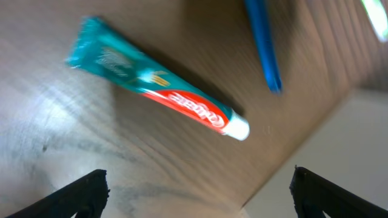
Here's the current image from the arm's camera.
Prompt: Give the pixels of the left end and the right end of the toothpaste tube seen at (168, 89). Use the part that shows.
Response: (74, 38) and (249, 132)

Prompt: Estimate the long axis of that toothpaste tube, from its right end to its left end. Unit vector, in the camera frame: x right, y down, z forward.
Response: [-0.83, -0.44, -0.35]

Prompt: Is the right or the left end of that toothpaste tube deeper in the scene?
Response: The right end

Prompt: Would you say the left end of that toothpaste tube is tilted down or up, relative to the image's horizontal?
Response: Up

